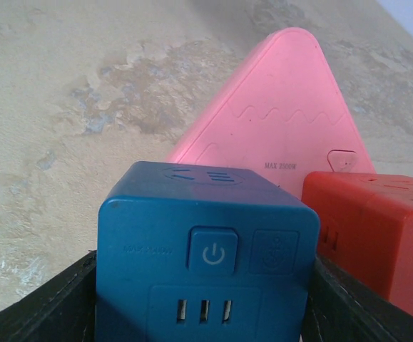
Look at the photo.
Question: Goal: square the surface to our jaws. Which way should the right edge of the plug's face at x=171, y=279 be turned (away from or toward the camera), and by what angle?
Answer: Turn it 7° toward the camera

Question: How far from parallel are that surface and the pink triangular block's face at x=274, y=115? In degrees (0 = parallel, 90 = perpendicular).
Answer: 2°

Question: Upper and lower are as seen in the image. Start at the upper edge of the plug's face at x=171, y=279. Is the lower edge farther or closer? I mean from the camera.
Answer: Farther

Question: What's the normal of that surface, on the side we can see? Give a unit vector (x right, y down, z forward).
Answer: x=0.12, y=0.15, z=-0.98

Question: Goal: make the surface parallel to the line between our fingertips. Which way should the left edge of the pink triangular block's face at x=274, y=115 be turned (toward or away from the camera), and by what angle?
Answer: Turn it 8° away from the camera

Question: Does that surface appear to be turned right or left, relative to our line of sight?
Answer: Right

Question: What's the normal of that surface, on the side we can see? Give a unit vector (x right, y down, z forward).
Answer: x=0.15, y=0.16, z=-0.98

